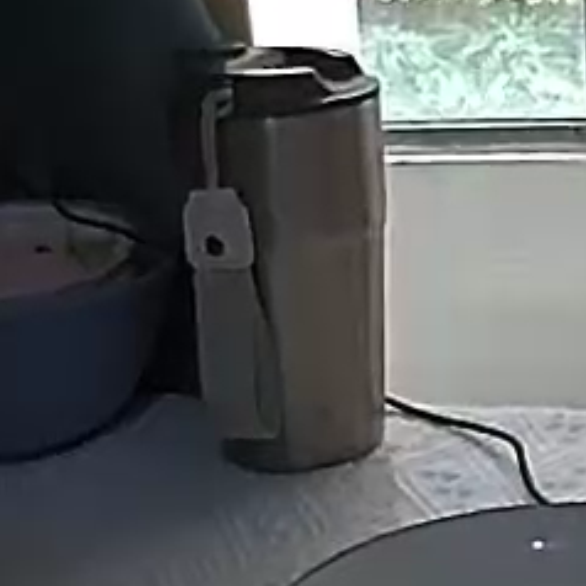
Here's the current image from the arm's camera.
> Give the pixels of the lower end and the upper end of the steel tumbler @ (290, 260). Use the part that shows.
(293, 474) and (294, 47)
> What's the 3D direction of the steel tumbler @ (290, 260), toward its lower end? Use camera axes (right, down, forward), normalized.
[0.01, 0.97, 0.26]
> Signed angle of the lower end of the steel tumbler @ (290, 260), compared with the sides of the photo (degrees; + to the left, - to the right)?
0
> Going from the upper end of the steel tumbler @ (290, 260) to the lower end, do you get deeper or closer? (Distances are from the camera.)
deeper
